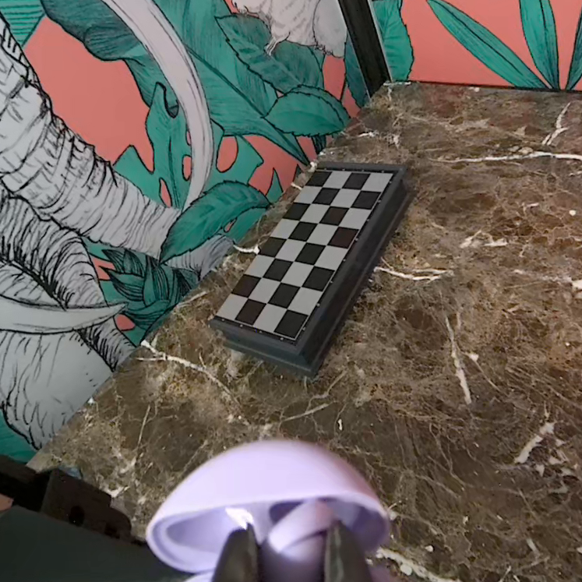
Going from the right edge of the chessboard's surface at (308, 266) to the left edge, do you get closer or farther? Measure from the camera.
Farther.
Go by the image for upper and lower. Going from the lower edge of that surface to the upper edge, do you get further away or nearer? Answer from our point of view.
Further away.
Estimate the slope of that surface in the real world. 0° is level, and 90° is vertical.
0 deg.
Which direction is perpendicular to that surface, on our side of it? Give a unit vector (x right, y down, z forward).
x=-0.38, y=-0.63, z=-0.67
